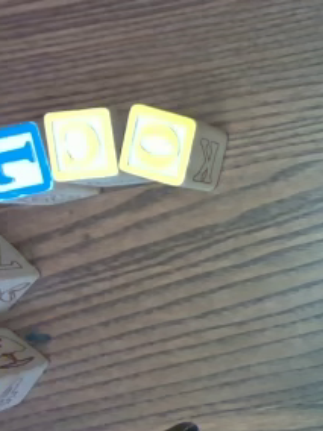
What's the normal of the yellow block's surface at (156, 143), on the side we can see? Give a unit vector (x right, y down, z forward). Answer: [-0.50, 0.04, -0.86]
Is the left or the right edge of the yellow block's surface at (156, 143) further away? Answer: The left edge
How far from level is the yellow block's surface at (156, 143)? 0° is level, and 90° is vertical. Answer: 3°
